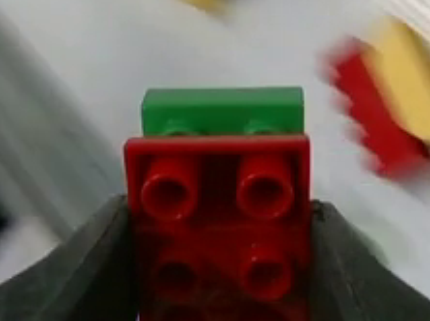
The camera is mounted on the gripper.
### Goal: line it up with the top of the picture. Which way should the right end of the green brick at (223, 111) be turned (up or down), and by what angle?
Turn it down by 1°

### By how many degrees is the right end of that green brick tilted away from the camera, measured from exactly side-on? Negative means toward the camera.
-5

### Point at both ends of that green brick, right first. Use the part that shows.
(303, 110) and (142, 112)

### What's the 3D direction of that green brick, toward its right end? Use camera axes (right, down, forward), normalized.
x=1.00, y=-0.01, z=-0.10

